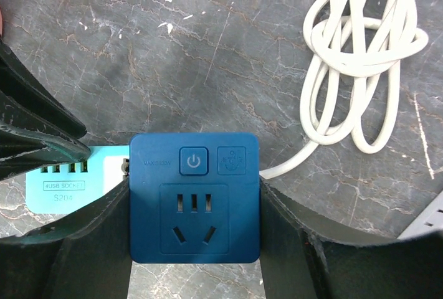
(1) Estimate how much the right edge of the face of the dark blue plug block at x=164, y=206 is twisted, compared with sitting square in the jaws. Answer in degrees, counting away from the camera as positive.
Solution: -1
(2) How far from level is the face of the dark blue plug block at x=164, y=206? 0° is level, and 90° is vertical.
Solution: 6°
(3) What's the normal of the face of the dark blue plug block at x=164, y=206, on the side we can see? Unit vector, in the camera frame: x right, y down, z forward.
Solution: (0.06, -0.08, -0.99)
